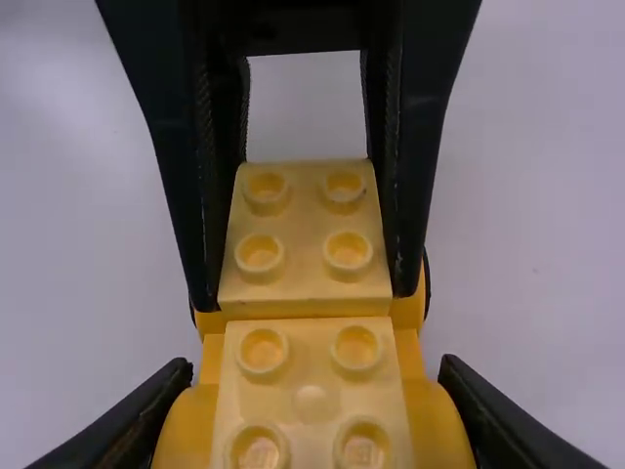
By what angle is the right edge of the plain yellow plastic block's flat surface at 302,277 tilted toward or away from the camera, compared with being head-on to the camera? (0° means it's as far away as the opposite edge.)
Toward by 4°.
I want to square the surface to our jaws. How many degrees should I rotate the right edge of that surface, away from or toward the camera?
Turn it away from the camera by 1°.
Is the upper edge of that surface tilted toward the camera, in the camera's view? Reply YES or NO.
NO
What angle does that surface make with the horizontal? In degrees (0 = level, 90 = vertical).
3°.
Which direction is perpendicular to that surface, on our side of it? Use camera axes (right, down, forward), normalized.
x=-0.04, y=-0.60, z=-0.80
